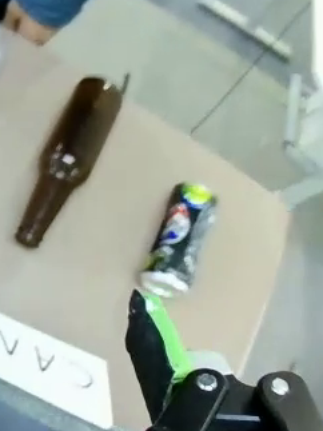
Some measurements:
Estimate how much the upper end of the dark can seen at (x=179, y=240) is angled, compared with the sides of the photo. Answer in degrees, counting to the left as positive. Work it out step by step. Ends: upper (x=197, y=183); lower (x=160, y=296)
Result: -18
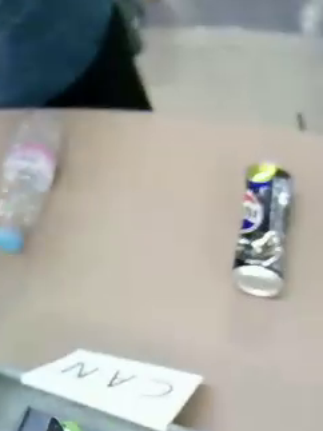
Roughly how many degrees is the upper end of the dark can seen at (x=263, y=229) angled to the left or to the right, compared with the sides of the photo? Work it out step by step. Ends: upper (x=270, y=163); lower (x=252, y=295)
Result: Right by 8°
